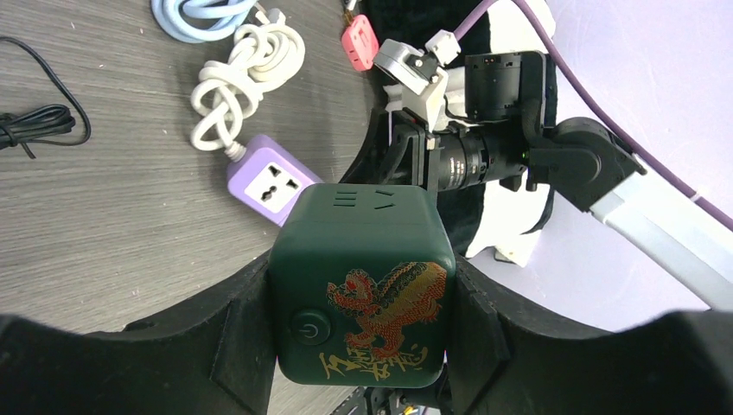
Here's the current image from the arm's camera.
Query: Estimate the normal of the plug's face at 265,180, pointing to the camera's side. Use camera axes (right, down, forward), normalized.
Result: [0.34, 0.31, -0.89]
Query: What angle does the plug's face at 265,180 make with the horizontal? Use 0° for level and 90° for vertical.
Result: 43°
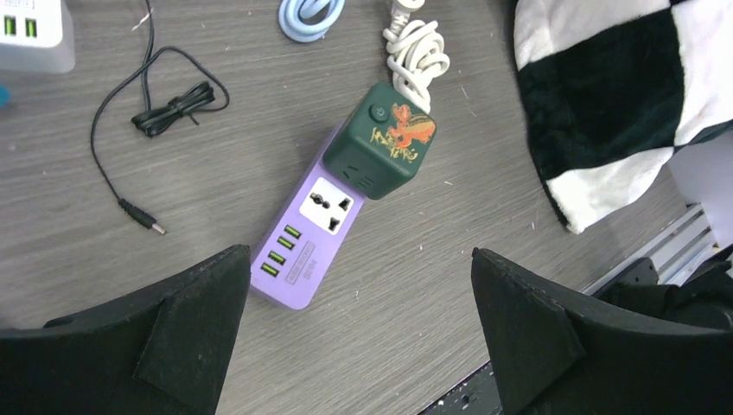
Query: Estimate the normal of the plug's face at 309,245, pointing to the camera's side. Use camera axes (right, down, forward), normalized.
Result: [0.44, -0.20, -0.88]
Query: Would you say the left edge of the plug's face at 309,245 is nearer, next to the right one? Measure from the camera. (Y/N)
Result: Y
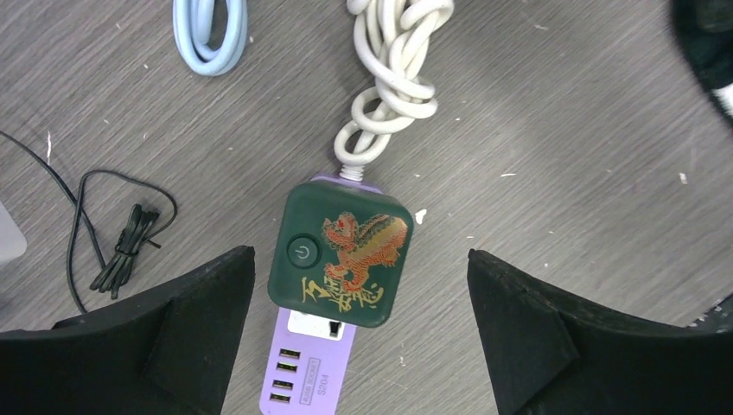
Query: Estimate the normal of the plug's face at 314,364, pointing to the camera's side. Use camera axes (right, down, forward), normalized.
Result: [0.04, 0.15, -0.99]
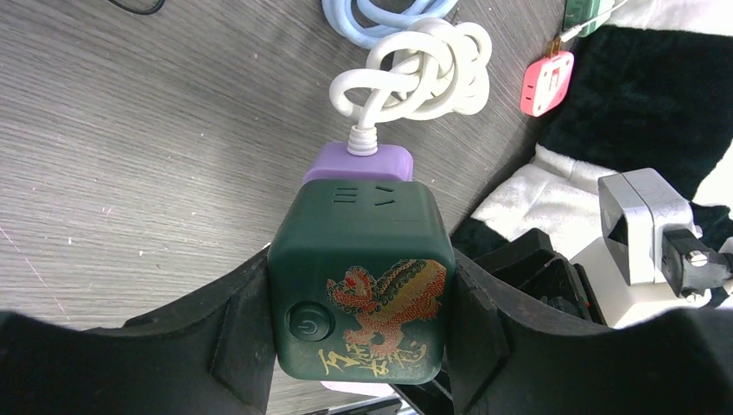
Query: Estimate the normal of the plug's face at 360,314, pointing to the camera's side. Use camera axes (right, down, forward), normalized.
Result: [0.00, 0.30, -0.95]
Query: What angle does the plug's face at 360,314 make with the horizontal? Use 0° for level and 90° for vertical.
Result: 40°
